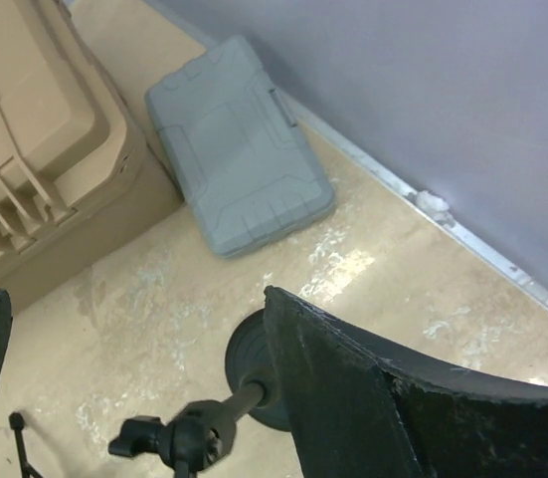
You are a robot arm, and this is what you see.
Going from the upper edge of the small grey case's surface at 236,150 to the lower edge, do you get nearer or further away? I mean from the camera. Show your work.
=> Normal (right, down, forward): (-0.14, -0.18, -0.97)
Result: nearer
